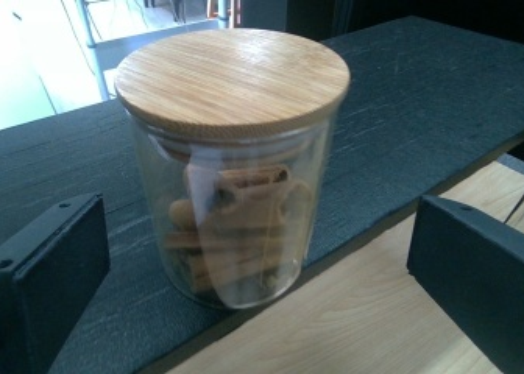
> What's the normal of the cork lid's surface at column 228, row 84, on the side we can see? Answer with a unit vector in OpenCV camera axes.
(0.04, -0.74, -0.67)
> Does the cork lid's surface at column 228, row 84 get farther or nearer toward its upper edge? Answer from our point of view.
Farther.
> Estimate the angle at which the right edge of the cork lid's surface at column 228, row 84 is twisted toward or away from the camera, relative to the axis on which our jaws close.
Toward the camera by 1°.
